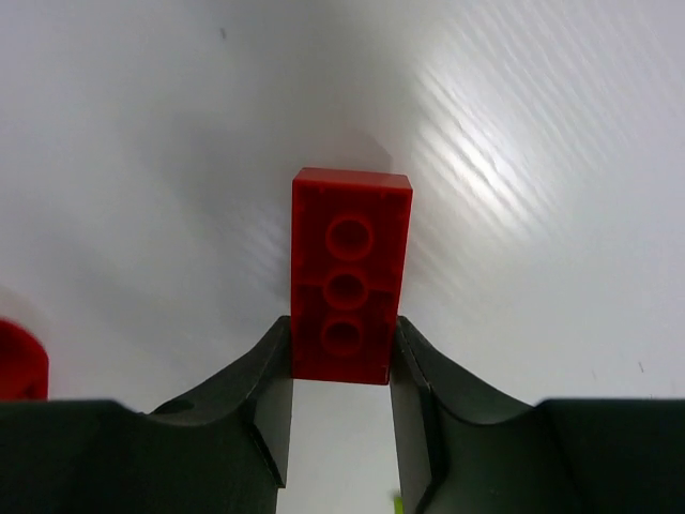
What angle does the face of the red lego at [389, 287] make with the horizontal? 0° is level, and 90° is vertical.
5°
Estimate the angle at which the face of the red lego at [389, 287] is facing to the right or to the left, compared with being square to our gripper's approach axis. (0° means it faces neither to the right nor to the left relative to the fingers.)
Left by 2°
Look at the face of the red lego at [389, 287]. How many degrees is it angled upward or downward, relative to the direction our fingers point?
Up by 28°
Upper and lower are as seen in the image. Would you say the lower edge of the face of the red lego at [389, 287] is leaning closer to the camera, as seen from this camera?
Nope
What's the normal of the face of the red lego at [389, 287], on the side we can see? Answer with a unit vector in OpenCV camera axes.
x=-0.04, y=0.35, z=-0.93
